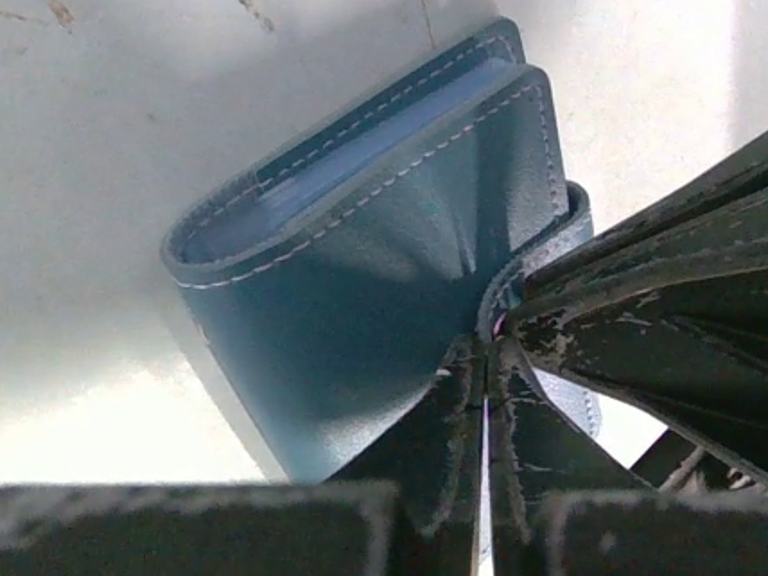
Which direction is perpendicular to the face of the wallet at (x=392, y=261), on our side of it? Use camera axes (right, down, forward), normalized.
x=0.56, y=0.36, z=-0.74
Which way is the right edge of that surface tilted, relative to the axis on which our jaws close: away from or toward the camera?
Away from the camera
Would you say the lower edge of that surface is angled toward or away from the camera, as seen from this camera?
Away from the camera
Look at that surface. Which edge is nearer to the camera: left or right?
The left edge
